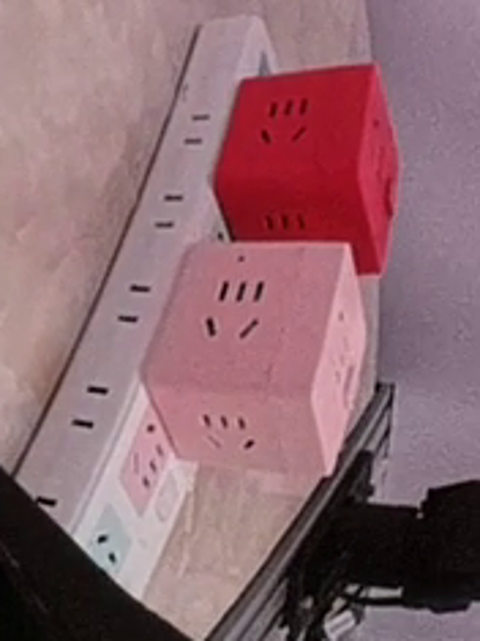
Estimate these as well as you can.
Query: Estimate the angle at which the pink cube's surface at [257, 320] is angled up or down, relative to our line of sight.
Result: 35° up.
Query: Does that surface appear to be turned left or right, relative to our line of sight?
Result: Left.
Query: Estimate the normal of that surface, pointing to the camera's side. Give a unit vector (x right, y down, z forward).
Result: x=-0.23, y=-0.56, z=-0.80
